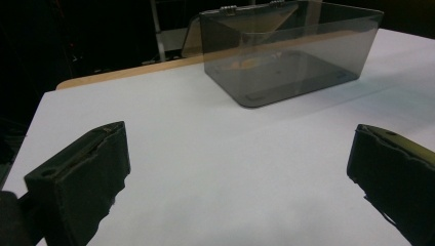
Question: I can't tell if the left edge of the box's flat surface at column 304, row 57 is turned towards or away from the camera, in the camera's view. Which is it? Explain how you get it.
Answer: Normal (right, down, forward): [0.40, 0.54, -0.74]
Result: Towards.

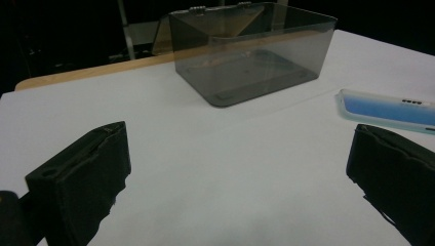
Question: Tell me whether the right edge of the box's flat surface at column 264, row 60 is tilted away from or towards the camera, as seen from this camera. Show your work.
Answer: Normal (right, down, forward): [0.49, 0.55, -0.67]
Result: Away.

